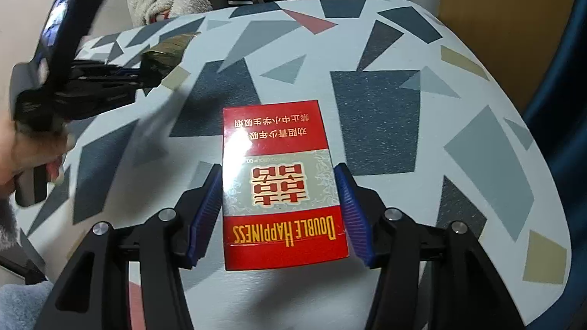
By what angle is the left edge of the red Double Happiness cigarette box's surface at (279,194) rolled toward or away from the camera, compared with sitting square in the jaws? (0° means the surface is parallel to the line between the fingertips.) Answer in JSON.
{"direction": "away", "degrees": 2}
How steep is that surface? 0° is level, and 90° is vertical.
10 degrees.
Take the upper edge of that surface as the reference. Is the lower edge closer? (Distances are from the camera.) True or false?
True.
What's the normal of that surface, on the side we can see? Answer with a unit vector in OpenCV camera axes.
[0.02, -0.39, -0.92]
